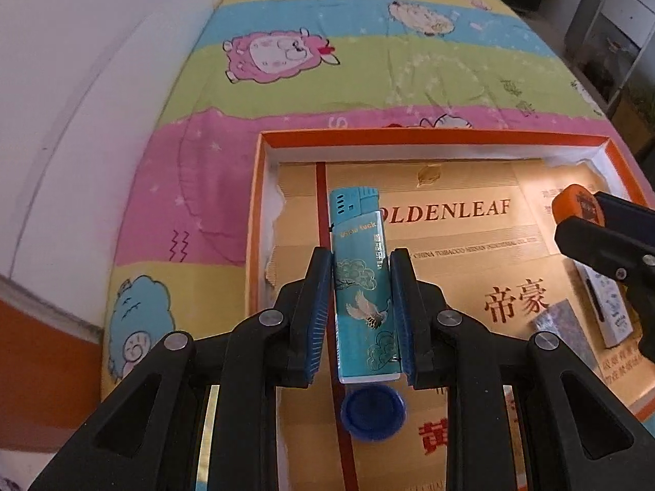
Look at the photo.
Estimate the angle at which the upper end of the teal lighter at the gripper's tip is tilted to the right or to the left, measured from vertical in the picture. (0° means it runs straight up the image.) left by 2°
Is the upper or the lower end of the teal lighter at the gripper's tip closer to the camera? lower
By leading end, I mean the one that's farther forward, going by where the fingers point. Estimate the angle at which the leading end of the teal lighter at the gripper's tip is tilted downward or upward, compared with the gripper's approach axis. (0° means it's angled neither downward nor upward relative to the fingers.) up by 43°
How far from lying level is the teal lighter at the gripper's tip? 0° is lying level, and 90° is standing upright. 6°
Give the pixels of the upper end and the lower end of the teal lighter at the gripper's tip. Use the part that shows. (359, 186) and (365, 383)
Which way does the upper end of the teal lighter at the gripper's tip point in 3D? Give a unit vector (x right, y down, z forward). x=0.02, y=-0.95, z=0.32
